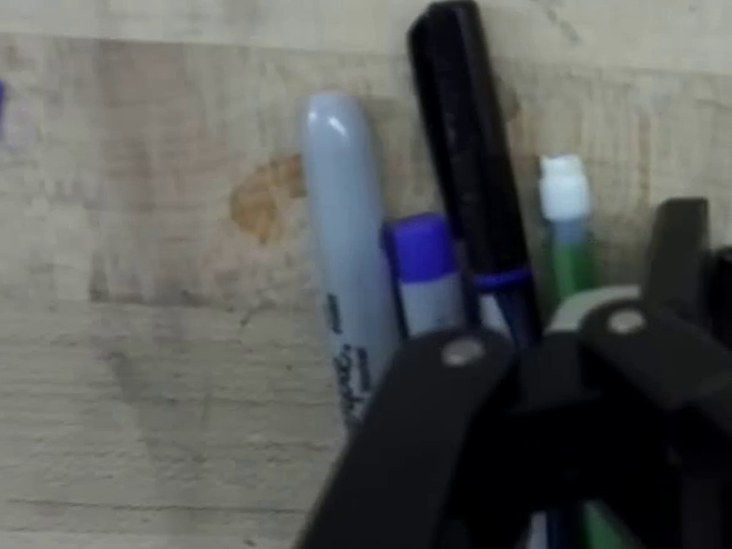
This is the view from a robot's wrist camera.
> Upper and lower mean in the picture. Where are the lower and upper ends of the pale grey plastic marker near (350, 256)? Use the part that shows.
(370, 424) and (330, 92)
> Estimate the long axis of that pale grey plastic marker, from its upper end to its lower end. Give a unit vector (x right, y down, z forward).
x=0.13, y=0.96, z=0.25
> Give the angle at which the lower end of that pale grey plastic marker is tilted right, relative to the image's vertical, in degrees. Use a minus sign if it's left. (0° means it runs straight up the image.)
7
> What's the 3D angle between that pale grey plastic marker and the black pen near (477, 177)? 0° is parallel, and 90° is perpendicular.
8 deg
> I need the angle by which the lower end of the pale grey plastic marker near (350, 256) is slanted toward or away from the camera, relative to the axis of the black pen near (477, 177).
0 deg
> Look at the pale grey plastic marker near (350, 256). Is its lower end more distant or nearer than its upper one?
More distant
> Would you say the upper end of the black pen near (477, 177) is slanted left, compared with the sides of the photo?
Yes
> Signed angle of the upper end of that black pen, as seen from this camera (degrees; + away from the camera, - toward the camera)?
-11
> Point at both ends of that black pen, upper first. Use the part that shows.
(434, 2) and (519, 349)
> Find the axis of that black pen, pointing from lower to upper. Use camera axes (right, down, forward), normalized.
x=-0.26, y=-0.93, z=-0.25
